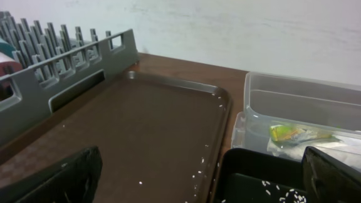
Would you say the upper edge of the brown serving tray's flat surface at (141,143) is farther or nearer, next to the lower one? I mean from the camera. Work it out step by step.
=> Normal (right, down, forward): x=0.01, y=-0.83, z=-0.56
Result: Farther.
